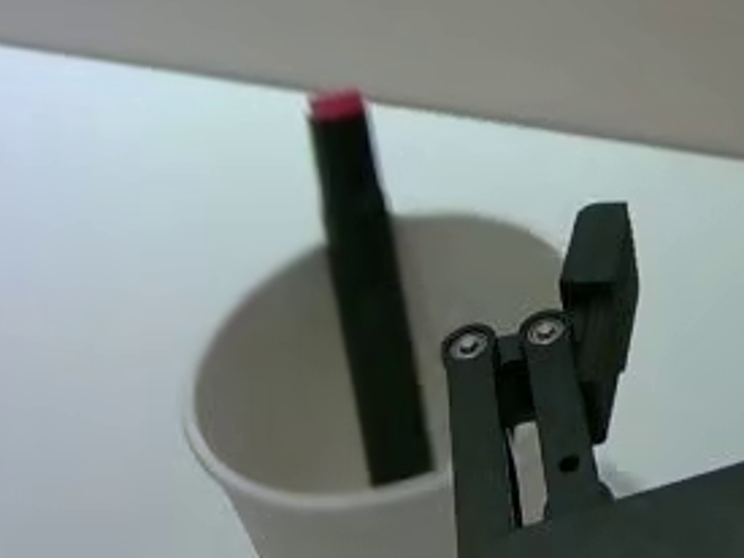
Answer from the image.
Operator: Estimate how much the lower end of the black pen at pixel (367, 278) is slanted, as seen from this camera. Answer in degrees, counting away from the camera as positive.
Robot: 20
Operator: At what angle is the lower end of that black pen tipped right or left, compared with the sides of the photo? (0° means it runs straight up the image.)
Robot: right by 10 degrees
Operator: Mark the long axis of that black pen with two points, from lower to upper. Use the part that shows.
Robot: (404, 478) and (333, 92)
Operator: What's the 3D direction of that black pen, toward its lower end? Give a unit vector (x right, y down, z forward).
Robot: (0.21, 0.91, 0.34)
